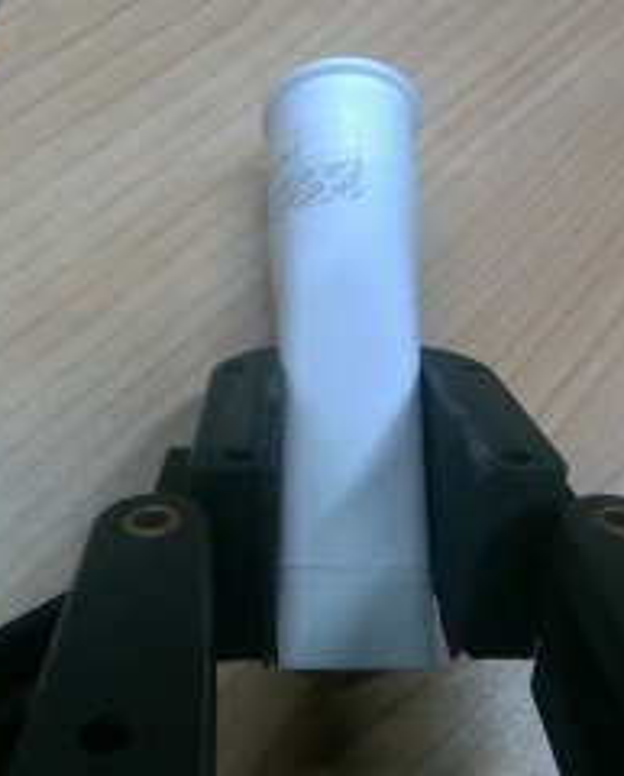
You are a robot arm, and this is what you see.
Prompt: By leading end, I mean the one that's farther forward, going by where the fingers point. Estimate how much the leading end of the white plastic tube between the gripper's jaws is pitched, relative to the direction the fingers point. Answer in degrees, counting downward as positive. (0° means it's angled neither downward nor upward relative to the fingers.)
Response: -62

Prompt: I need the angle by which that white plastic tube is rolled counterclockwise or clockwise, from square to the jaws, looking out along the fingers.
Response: 1° counterclockwise

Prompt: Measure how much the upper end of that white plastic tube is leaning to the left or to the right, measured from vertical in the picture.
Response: 2° to the left

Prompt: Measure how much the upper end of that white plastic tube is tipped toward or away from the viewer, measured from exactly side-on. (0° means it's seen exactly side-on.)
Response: 14° away from the viewer

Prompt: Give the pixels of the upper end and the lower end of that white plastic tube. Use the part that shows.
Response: <339, 59> and <358, 669>

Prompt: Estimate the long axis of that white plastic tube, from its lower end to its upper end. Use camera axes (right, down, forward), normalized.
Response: [-0.02, -0.98, 0.18]

